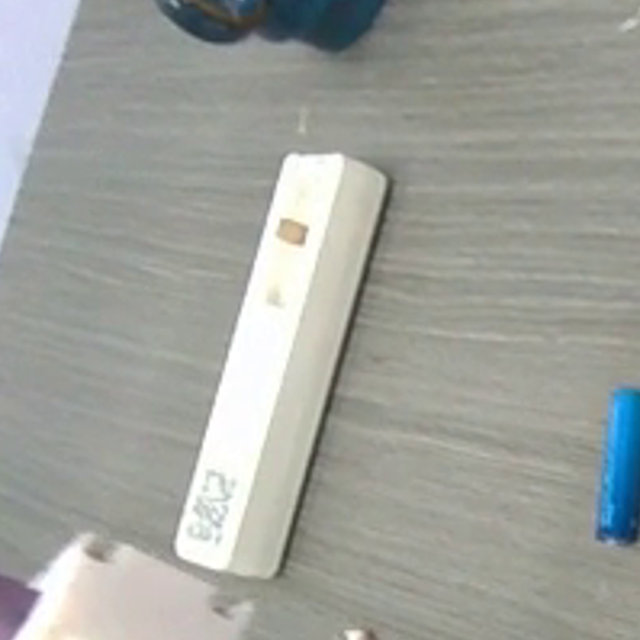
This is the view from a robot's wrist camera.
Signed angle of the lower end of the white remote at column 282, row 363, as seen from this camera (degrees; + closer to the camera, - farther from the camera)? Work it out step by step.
Ends: lower column 225, row 572; upper column 339, row 155
Axis, upper to lower (right, down, forward): x=-0.27, y=0.95, z=-0.13
Result: 5

